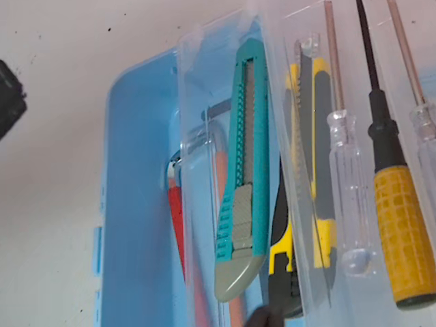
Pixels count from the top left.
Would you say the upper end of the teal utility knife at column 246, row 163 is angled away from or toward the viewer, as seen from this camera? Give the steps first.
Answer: Ends: upper column 253, row 39; lower column 238, row 301
Axis, lower to upper (right, down, forward): x=0.06, y=-0.93, z=0.37
Result: away from the viewer
